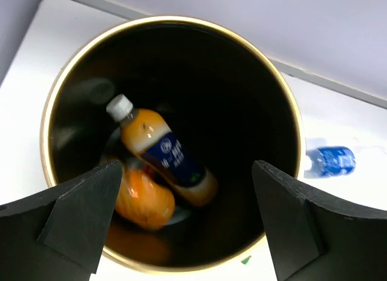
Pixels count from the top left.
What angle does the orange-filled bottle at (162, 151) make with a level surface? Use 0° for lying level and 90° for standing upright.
14 deg

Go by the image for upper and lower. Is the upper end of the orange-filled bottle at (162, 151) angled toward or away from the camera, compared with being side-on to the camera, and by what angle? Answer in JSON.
{"direction": "toward", "degrees": 12}

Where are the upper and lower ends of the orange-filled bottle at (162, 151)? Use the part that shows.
(112, 100) and (210, 200)

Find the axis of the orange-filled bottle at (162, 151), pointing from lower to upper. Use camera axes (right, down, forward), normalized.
(-0.66, -0.71, -0.24)

